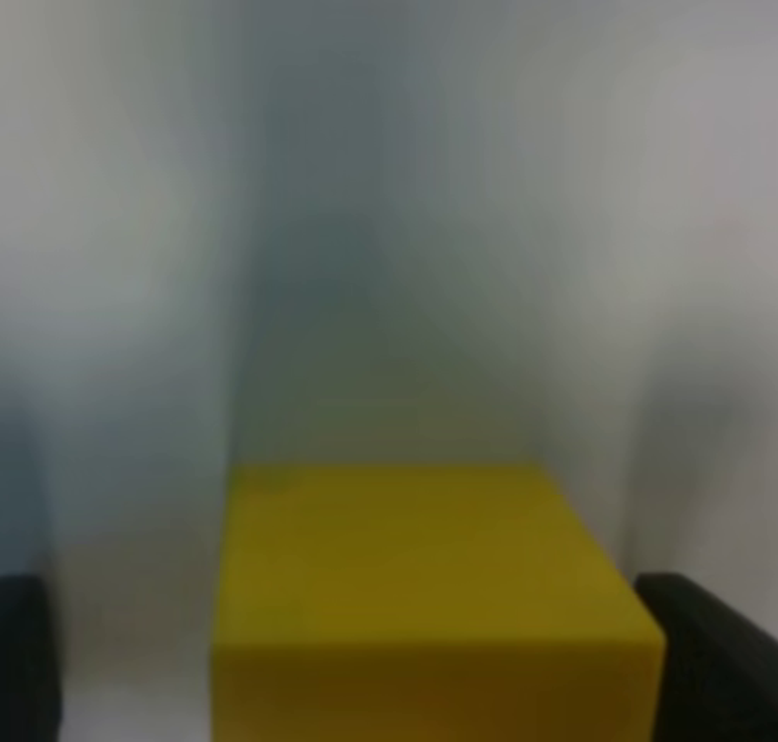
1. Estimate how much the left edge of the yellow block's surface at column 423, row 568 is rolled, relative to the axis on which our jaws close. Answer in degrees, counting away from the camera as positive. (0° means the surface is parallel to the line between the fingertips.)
-2
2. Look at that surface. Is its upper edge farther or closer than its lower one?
farther
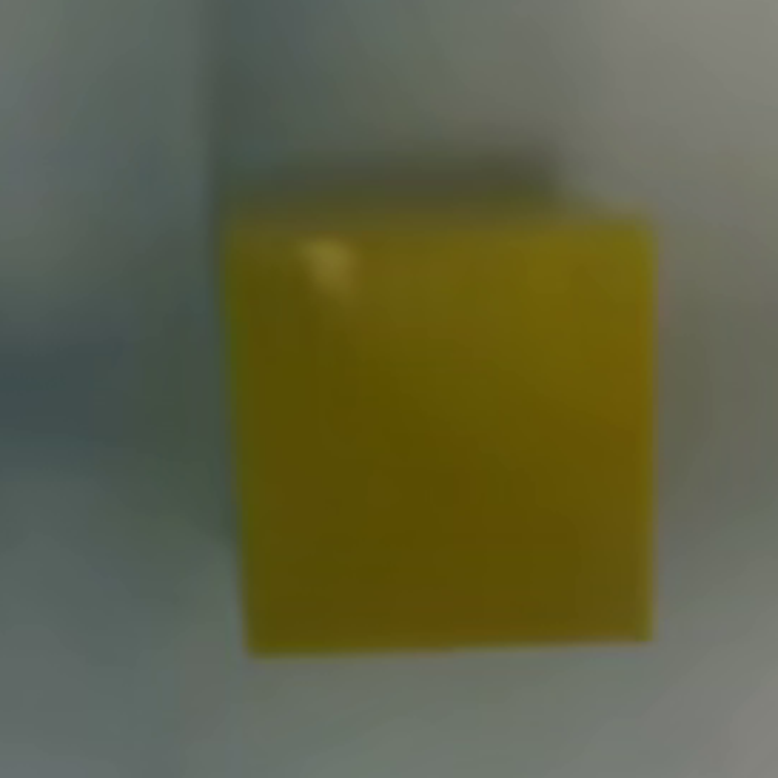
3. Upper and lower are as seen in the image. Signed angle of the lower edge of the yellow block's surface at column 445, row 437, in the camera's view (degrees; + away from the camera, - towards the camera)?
12
